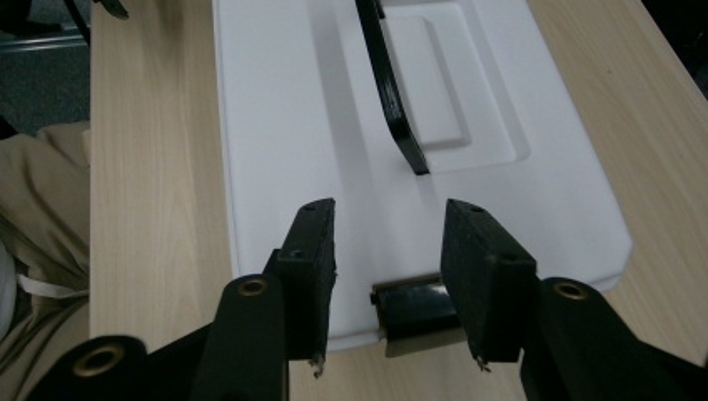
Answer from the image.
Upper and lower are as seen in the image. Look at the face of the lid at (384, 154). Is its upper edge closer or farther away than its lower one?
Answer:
Farther away.
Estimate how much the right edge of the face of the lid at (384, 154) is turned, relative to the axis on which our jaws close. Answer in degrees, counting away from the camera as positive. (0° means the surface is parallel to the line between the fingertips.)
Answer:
3
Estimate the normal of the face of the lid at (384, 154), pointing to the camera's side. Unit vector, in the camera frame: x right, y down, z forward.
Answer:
(0.06, -0.35, -0.93)
